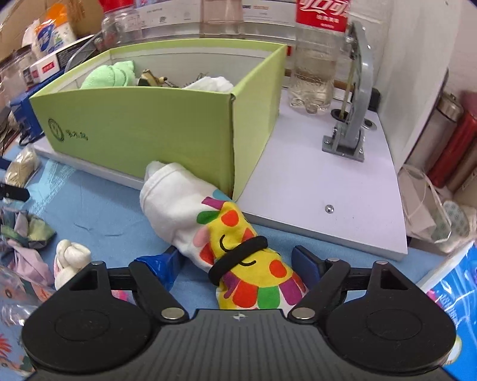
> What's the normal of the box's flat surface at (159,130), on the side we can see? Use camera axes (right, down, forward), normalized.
[-0.35, 0.71, -0.61]
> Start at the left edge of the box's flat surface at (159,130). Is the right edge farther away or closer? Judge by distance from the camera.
Closer
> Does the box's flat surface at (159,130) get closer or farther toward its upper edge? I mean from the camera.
Closer
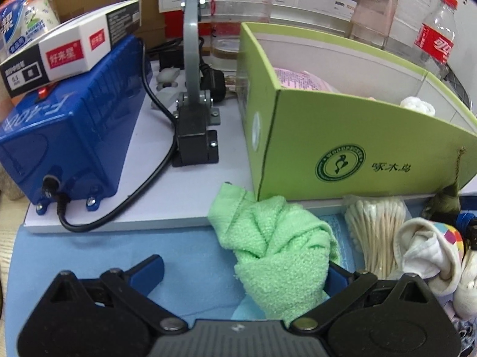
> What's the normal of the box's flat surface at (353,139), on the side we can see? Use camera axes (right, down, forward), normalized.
[0.10, 0.77, -0.64]
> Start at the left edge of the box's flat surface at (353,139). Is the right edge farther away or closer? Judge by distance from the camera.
Farther away
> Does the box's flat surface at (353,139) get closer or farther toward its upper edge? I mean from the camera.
Closer
